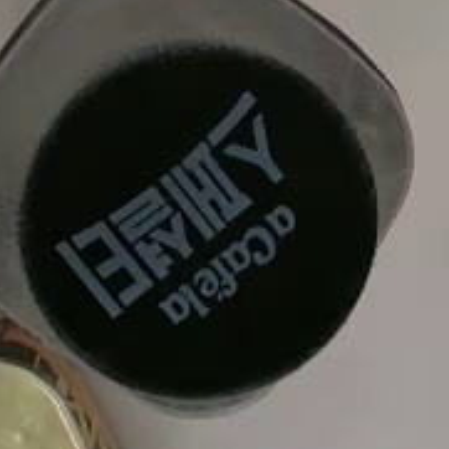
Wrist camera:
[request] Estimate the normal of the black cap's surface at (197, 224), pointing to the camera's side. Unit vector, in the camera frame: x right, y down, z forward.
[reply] (0.08, 0.15, -0.99)
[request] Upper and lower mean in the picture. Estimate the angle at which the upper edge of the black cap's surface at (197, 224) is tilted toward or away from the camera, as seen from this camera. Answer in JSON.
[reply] {"direction": "toward", "degrees": 9}
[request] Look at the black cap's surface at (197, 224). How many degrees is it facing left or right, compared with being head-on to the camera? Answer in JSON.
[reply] {"direction": "right", "degrees": 3}
